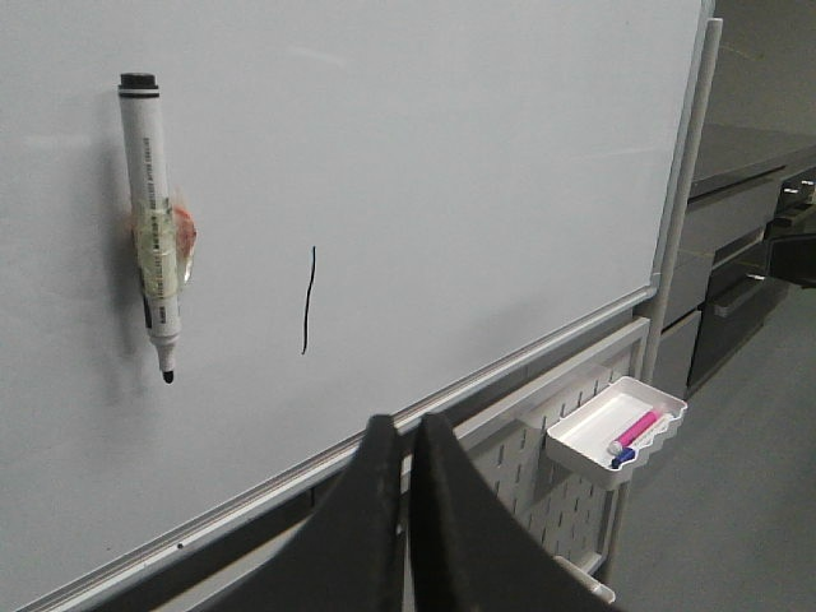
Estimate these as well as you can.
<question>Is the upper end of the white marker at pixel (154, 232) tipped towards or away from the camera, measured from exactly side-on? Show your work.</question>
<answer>Ends: upper (137, 74); lower (169, 383)
Axis, lower to upper (right, down, forward): [0.04, -0.93, -0.37]
Result: Towards.</answer>
